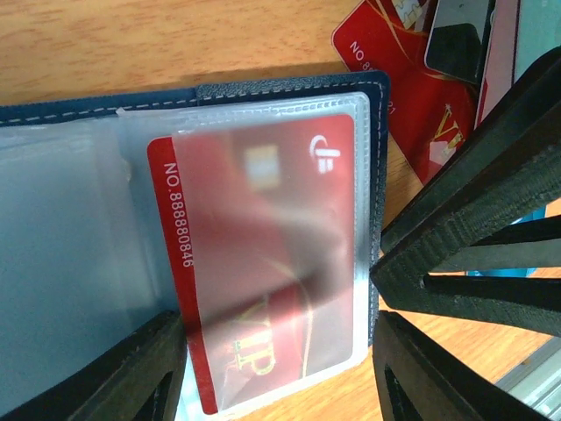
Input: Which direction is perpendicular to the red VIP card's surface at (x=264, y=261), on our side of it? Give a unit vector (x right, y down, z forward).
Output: [0.42, 0.29, -0.86]
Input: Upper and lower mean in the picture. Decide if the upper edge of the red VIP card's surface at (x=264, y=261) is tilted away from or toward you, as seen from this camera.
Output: toward
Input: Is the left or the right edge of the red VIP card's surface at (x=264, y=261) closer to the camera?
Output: left
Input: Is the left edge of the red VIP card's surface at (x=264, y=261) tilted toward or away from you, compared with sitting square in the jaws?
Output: toward
